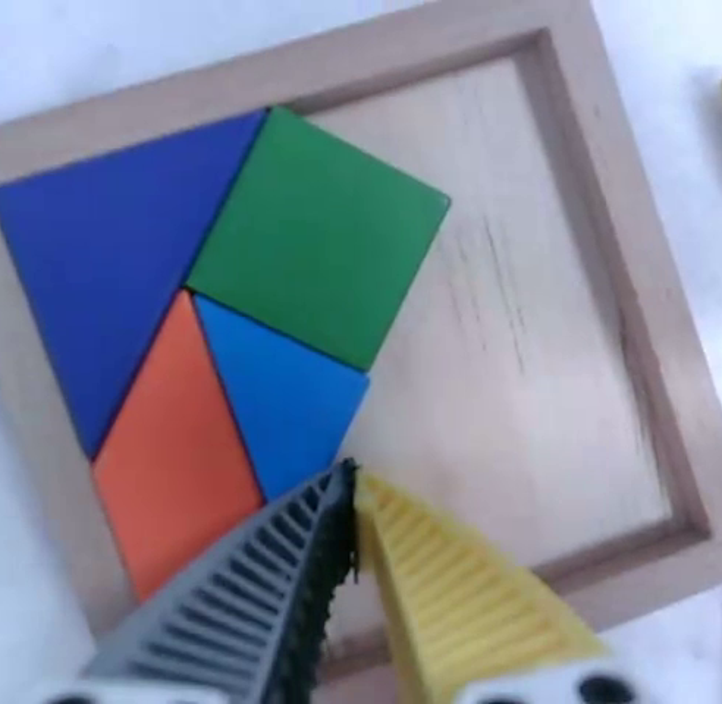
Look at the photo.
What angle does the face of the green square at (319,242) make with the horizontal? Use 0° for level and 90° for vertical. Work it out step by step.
Normal (right, down, forward): (0.07, 0.03, -1.00)
Up: (0.08, 0.03, -1.00)
Result: 0 degrees.

